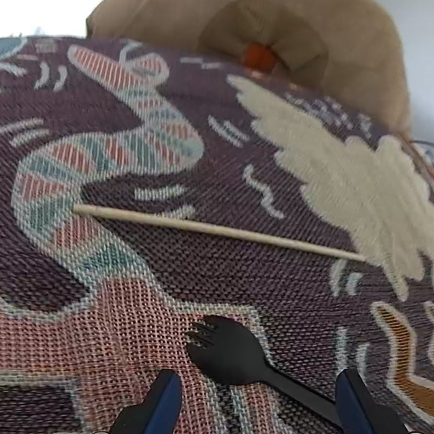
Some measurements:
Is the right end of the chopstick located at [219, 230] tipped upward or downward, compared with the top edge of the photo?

down

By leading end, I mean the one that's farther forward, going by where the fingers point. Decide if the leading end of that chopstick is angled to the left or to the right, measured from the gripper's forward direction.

right

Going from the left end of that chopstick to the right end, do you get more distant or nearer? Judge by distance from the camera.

more distant

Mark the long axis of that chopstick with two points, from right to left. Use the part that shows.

[366, 260] and [72, 209]

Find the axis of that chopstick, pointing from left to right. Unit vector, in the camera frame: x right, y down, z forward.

(0.93, 0.18, 0.32)

